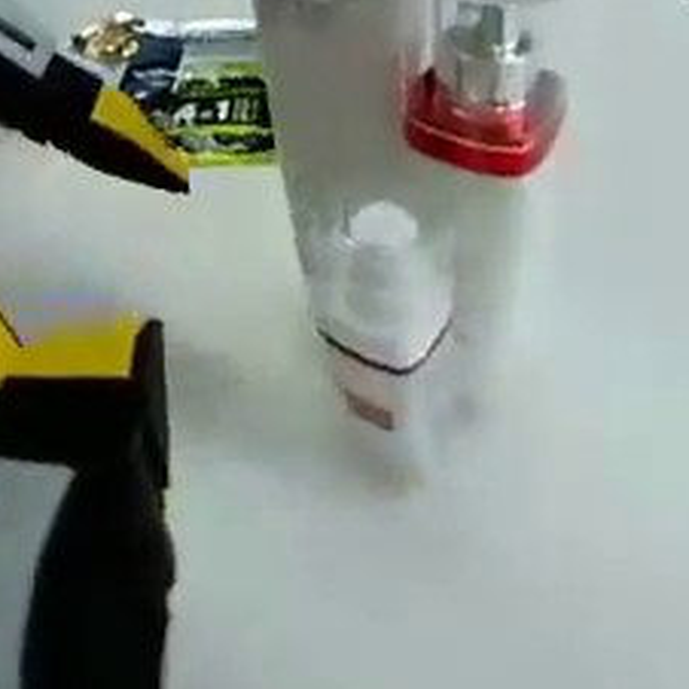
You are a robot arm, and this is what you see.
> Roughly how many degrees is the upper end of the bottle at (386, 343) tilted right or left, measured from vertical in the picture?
6° left
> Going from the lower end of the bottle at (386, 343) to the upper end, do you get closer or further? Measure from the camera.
closer
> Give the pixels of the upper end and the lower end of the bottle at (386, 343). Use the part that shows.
(373, 202) and (402, 481)
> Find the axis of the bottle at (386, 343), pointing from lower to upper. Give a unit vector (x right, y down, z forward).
[-0.10, -0.66, -0.75]
